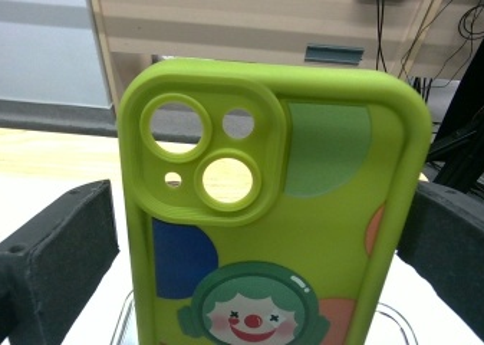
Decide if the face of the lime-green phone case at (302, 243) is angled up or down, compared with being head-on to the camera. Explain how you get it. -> Normal (right, down, forward): (0.00, 0.43, -0.90)
Result: down
